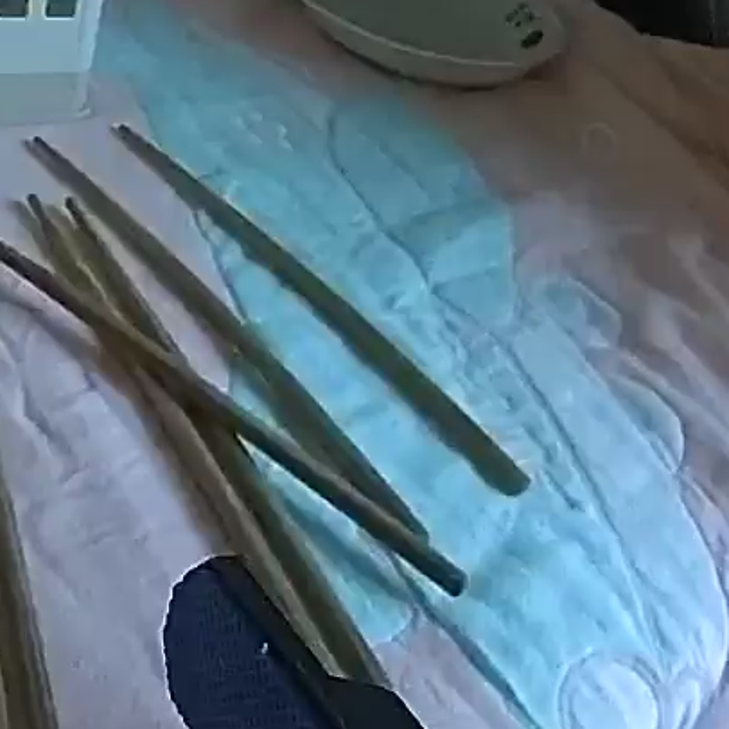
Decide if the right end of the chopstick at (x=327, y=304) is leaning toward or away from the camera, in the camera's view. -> Toward the camera.
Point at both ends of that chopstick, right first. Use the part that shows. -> (x=522, y=491) and (x=118, y=126)
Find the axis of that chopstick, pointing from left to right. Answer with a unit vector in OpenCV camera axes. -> [0.69, 0.61, -0.39]
